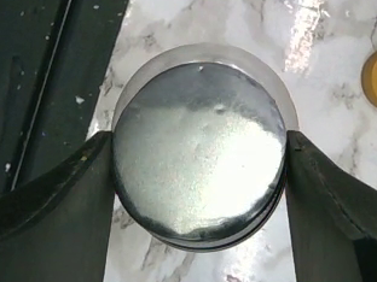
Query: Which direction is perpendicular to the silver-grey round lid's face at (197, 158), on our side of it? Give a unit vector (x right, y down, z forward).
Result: x=-0.13, y=-0.16, z=-0.98
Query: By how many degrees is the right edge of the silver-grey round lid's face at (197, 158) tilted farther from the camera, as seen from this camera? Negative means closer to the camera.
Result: -6
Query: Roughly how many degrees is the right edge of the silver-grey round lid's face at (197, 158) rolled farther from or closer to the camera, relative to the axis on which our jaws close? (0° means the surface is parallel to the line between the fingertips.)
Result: closer to the camera by 3 deg
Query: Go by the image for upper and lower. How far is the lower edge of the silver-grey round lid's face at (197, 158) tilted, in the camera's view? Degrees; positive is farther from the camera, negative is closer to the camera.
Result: -7
